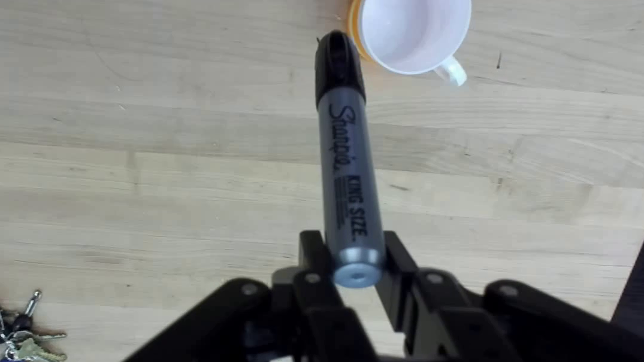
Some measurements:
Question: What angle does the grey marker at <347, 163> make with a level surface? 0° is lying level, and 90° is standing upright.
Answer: 56 degrees.

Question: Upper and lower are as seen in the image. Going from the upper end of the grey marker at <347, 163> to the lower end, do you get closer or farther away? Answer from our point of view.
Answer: Closer.

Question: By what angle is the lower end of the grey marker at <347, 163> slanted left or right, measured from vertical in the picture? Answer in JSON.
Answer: {"direction": "right", "degrees": 5}

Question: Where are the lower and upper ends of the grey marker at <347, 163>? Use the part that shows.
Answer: <358, 287> and <336, 30>

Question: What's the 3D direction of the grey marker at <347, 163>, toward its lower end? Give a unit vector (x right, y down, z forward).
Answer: [0.03, 0.77, -0.64]

